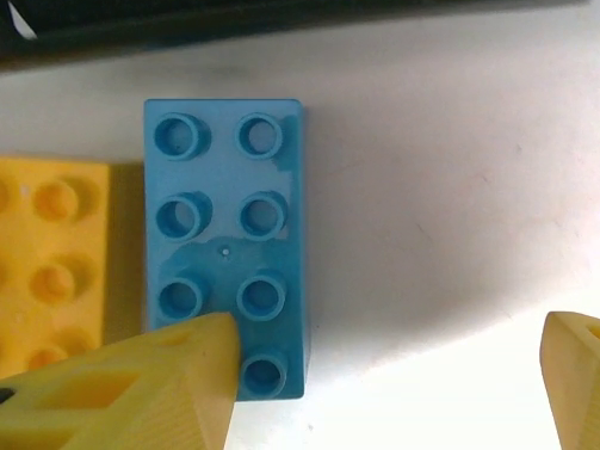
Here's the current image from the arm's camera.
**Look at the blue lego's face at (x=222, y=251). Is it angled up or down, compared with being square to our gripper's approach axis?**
Up

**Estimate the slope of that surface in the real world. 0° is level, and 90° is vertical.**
2 deg

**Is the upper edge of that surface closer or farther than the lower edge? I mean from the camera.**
Closer

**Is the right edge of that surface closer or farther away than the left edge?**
Closer

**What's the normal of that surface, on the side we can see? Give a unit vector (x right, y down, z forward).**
(-0.10, 0.15, -0.98)

